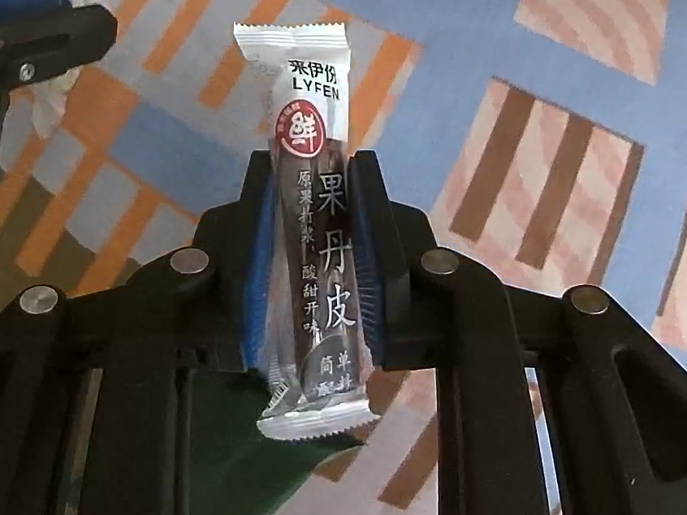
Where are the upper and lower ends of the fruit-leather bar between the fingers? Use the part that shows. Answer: 310,22 and 313,439
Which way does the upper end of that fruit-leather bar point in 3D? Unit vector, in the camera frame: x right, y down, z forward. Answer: [-0.02, -1.00, -0.03]
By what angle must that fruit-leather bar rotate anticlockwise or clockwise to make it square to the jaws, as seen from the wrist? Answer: turn it 1 degree clockwise
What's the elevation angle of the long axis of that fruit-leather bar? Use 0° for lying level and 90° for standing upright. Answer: 4 degrees
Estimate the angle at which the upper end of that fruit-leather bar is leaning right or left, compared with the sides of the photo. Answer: 0 degrees
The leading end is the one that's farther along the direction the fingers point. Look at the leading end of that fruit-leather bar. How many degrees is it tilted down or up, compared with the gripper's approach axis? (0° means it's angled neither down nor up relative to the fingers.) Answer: 51 degrees up
